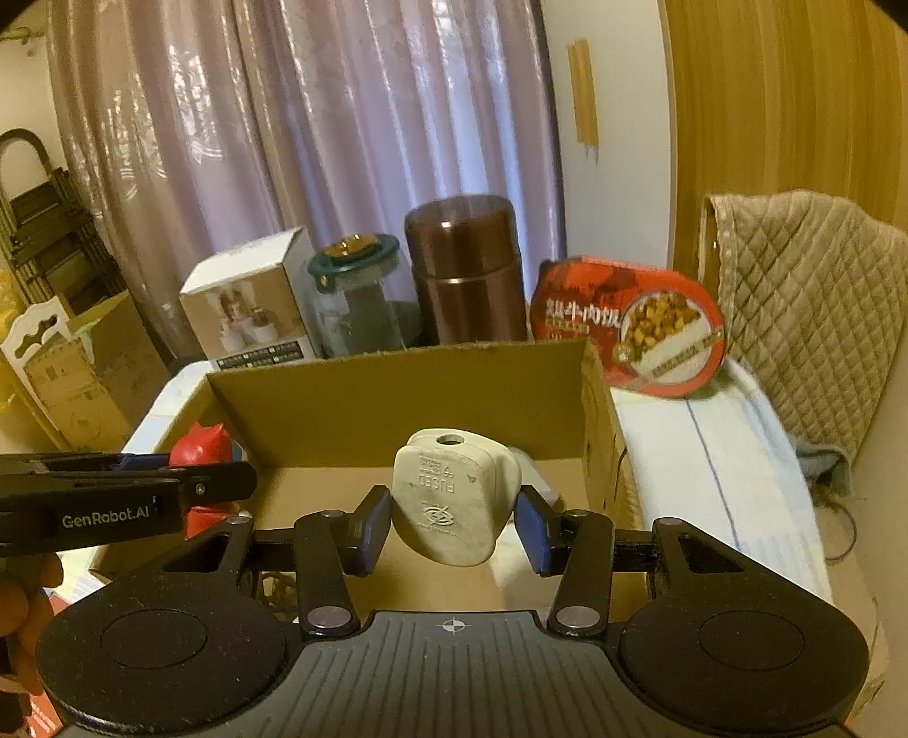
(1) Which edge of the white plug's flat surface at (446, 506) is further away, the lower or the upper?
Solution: Lower
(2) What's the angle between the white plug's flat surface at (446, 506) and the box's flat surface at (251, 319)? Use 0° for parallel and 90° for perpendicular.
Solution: 38 deg
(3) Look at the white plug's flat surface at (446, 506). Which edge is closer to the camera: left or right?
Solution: Right
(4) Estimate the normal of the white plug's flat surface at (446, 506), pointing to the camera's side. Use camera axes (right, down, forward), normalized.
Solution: x=-0.38, y=0.17, z=-0.91
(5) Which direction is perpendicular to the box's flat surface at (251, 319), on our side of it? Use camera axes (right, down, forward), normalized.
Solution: x=0.12, y=0.57, z=-0.81
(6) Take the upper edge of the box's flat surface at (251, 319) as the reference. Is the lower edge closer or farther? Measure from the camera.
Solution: Farther
